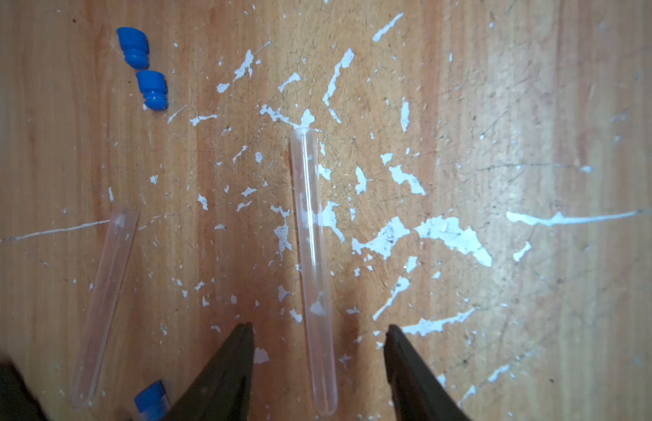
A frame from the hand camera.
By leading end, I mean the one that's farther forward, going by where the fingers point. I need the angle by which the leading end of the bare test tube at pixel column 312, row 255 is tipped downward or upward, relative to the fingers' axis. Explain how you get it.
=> Ends: upper column 302, row 127; lower column 326, row 415
Axis, lower to upper (right, down, forward): x=-0.09, y=-1.00, z=-0.01
Fingers: x=-0.02, y=-0.48, z=0.88
Result: Upward by 62 degrees.
